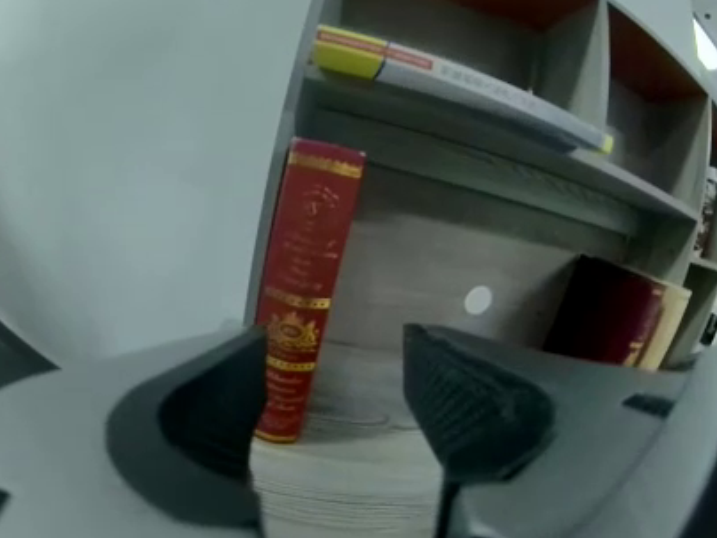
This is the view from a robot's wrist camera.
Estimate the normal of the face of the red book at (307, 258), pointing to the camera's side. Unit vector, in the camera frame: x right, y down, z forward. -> (0.10, 0.37, -0.92)
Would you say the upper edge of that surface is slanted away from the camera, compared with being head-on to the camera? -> No
